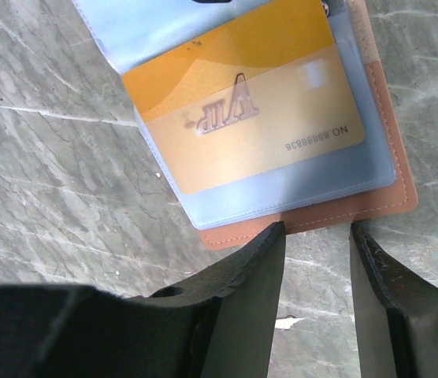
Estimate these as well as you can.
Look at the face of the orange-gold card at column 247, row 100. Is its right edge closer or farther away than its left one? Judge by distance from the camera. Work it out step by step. Normal (right, down, forward): (-0.45, 0.40, -0.80)
Result: closer
